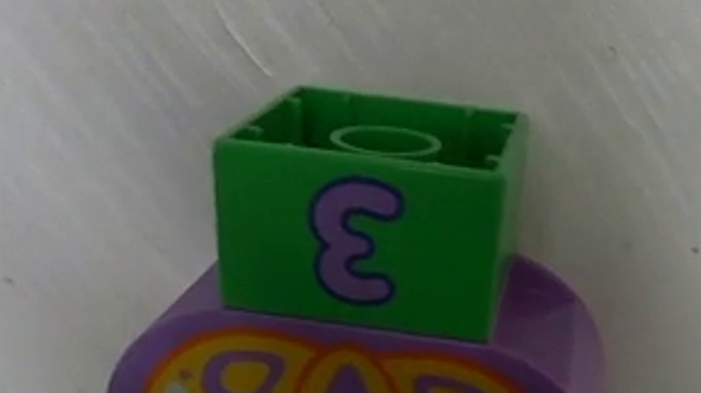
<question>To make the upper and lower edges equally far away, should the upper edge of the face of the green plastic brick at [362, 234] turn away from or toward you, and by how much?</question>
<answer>turn it 18 degrees away from me</answer>
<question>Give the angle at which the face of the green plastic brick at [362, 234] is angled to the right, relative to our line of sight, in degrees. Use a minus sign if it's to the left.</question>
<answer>-15</answer>
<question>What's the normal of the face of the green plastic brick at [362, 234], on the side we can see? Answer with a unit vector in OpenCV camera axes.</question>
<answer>x=-0.25, y=0.26, z=-0.93</answer>
